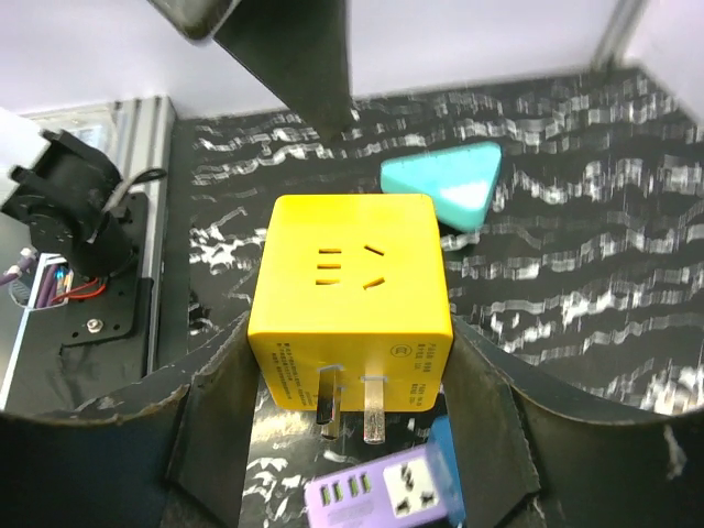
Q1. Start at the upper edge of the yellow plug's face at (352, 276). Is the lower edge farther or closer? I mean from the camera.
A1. Closer.

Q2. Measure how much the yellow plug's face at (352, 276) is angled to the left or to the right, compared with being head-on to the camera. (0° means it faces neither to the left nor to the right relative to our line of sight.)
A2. To the left by 2°.

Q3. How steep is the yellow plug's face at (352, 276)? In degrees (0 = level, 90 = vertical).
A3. 5°.

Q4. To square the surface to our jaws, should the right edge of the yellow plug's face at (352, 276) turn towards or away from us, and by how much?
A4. Turn it away from us by 1°.

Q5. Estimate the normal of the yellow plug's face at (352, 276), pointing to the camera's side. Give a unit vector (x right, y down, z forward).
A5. x=-0.03, y=-0.64, z=-0.77

